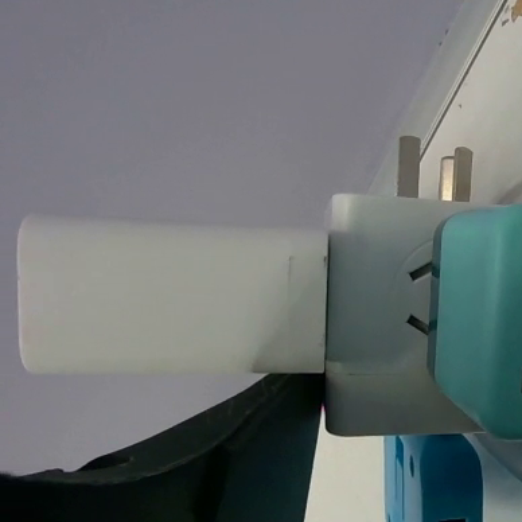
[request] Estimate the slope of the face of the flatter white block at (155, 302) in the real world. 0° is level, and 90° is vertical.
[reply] 56°
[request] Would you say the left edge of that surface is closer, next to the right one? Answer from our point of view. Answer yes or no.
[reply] No
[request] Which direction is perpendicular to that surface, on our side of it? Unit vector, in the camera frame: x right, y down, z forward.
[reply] x=-0.10, y=-0.06, z=-0.99
